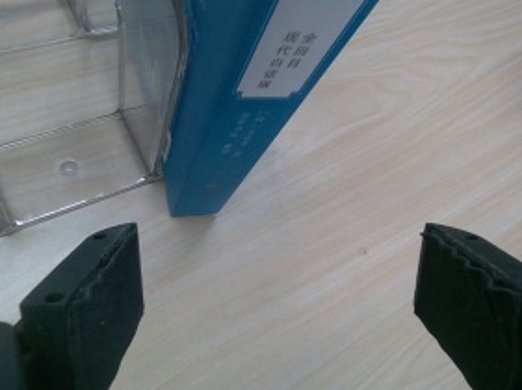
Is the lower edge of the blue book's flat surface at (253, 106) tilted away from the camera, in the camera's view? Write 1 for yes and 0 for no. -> 1
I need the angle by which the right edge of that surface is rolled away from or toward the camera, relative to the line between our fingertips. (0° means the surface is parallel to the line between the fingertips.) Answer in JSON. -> {"direction": "away", "degrees": 9}
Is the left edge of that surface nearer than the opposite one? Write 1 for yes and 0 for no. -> 1
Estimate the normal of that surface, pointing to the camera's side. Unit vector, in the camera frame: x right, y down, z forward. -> [0.17, 0.94, -0.30]
